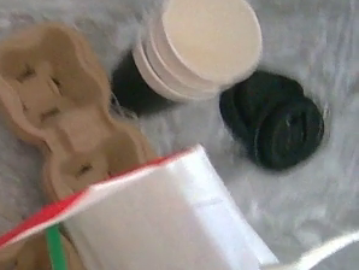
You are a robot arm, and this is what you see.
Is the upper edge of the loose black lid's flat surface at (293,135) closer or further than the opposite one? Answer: closer
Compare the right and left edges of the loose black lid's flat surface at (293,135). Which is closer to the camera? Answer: the left edge
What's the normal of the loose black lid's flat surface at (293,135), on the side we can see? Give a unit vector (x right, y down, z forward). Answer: x=0.59, y=0.20, z=-0.78
